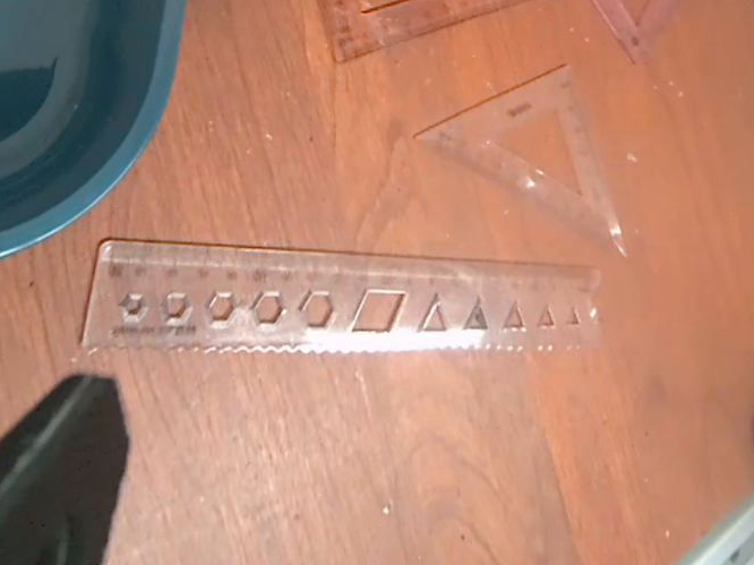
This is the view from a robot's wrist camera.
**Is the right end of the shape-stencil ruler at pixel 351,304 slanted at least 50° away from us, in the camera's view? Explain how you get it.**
Ends: right 599,311; left 87,297
Axis, left to right (right, down, forward): (0.90, 0.05, 0.43)
Result: no

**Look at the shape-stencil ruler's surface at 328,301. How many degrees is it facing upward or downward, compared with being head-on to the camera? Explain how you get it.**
Normal (right, down, forward): (0.42, 0.16, -0.89)
Result: downward by 11°

